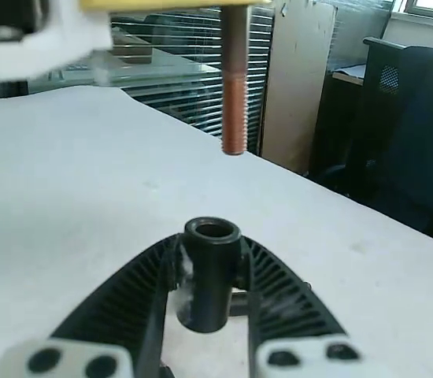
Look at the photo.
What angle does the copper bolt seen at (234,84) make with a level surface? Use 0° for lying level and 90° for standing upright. 80 degrees
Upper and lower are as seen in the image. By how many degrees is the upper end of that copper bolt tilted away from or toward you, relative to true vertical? away by 4 degrees
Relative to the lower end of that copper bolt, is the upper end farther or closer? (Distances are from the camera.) closer
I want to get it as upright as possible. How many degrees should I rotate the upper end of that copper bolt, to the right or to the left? turn it right by 9 degrees
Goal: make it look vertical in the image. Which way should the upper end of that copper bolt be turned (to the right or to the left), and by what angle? turn it left by 1 degree
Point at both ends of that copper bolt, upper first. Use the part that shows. (235,5) and (233,154)
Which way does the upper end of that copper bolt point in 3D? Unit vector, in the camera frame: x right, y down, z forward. [0.00, -0.91, -0.42]
